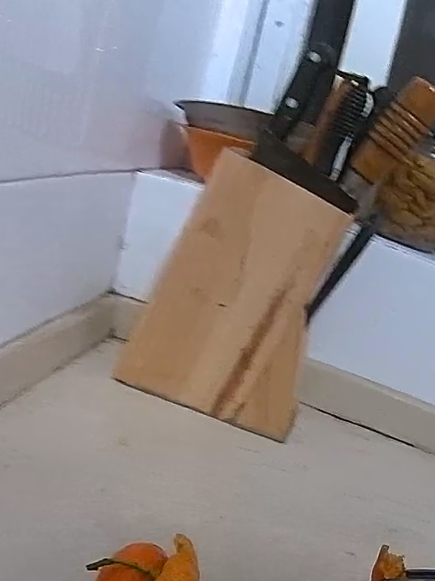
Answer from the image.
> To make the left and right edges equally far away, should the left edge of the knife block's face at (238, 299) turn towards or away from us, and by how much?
Turn it 12° towards us.
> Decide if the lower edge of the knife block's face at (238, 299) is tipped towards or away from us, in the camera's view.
Away.
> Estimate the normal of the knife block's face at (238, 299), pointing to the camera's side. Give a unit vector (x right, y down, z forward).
[-0.23, 0.19, -0.95]
